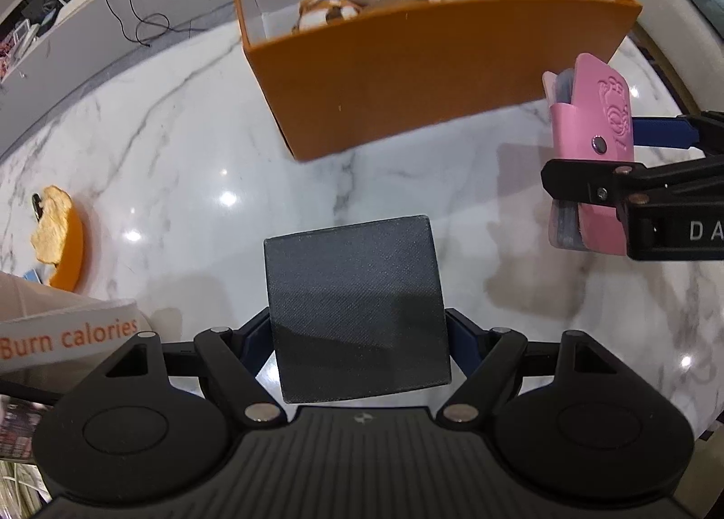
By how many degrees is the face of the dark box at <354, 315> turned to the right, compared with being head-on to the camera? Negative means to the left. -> -3
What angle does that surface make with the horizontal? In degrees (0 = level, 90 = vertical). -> 7°
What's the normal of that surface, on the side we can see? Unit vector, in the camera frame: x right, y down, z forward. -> [-0.02, -0.11, -0.99]
